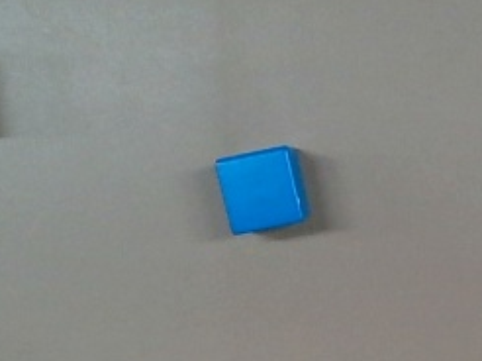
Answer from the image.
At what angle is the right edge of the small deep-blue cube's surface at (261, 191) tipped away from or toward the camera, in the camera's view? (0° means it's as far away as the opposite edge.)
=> 9° toward the camera
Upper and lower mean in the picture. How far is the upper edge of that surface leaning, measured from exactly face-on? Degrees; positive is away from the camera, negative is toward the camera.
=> -2
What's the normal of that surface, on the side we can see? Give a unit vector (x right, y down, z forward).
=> x=-0.18, y=0.02, z=-0.98
